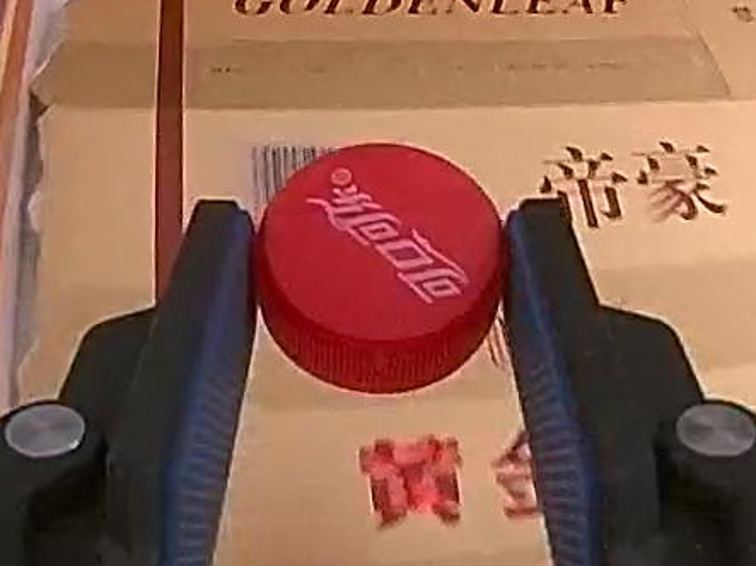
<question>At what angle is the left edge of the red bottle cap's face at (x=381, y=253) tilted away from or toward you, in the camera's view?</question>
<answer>Toward by 2 degrees.</answer>
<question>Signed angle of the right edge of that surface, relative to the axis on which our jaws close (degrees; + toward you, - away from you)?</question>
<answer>-1</answer>
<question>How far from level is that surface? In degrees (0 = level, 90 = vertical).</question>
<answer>12 degrees.</answer>
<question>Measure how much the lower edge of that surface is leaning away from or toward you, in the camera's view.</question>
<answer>Toward by 20 degrees.</answer>
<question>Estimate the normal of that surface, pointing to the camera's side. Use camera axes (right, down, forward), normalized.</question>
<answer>(0.03, -0.32, -0.95)</answer>
